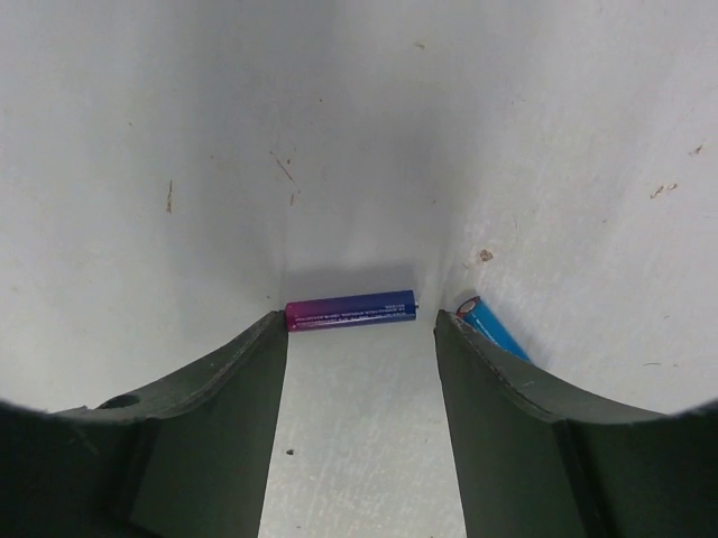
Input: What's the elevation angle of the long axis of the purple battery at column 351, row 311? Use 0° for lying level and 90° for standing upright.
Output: 6°.
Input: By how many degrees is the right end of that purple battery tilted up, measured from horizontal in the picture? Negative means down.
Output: 6
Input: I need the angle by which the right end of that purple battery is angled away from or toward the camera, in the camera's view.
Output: 1° away.
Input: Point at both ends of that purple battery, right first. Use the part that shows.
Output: column 416, row 304 and column 285, row 318
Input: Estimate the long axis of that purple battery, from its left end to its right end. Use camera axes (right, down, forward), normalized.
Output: x=0.99, y=-0.10, z=0.04
